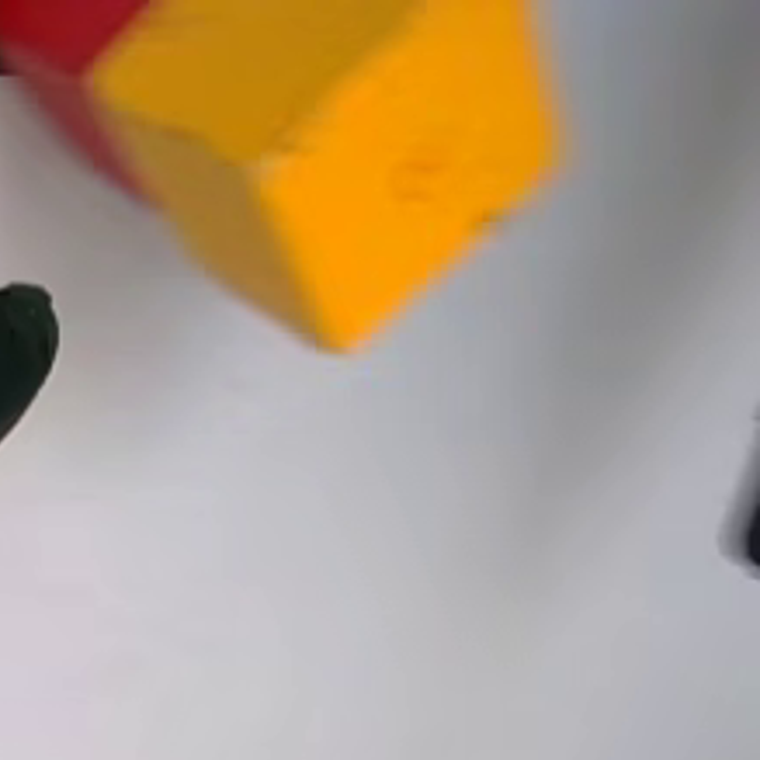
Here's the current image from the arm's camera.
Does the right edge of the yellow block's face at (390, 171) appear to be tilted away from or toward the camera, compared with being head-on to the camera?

Away from the camera

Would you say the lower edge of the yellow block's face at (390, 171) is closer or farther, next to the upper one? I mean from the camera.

Farther

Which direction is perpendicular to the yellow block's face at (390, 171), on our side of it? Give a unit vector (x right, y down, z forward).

(0.64, 0.47, -0.60)

